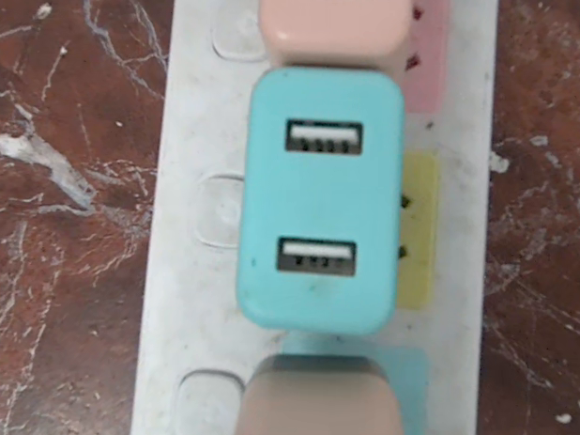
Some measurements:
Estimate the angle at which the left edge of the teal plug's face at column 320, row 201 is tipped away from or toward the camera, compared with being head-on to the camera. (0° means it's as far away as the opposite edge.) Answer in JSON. {"direction": "away", "degrees": 3}
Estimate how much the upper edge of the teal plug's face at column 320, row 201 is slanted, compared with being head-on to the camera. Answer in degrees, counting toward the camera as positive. -6
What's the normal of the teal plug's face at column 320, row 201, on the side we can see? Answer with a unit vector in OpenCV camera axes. (-0.10, -0.07, -0.99)
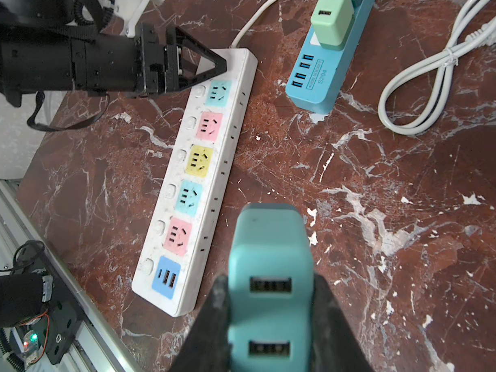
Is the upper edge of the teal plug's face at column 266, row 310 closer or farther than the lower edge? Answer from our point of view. Closer.
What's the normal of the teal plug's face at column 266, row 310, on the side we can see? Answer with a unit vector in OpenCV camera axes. (-0.06, 0.17, -0.98)
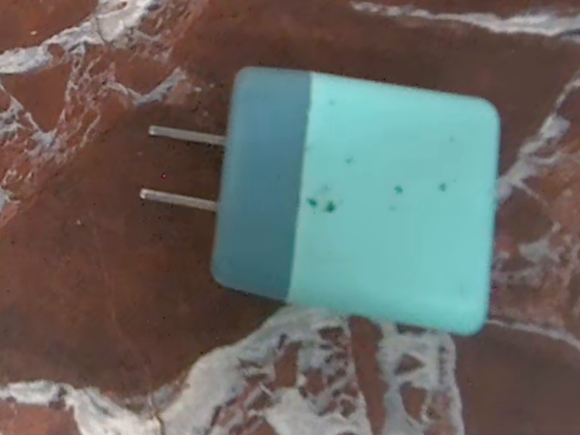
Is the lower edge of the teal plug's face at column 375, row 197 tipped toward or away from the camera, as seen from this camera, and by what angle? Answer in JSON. {"direction": "toward", "degrees": 6}
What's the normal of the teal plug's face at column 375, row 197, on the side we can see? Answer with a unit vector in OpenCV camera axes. (0.14, -0.07, -0.99)
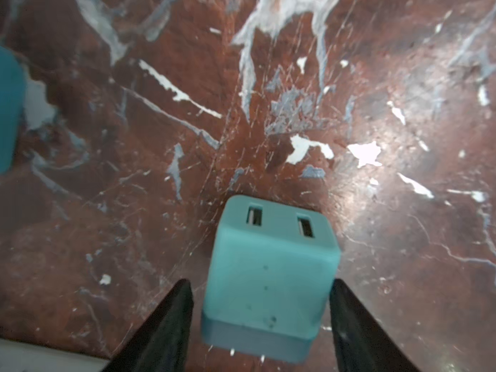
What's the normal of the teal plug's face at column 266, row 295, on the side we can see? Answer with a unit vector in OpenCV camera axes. (-0.06, 0.34, -0.94)
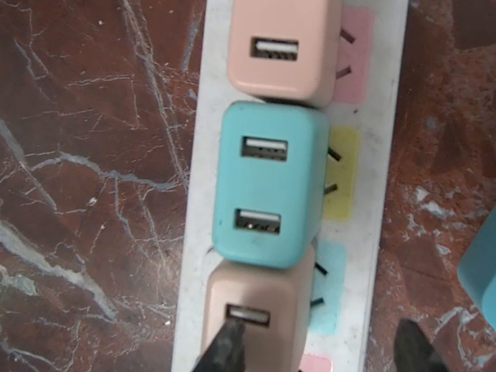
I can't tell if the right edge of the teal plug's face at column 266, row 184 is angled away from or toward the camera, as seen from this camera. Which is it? Toward.
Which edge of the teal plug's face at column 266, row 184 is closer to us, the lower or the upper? The upper edge.
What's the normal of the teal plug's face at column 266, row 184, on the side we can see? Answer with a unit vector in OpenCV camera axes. (-0.29, 0.15, -0.94)
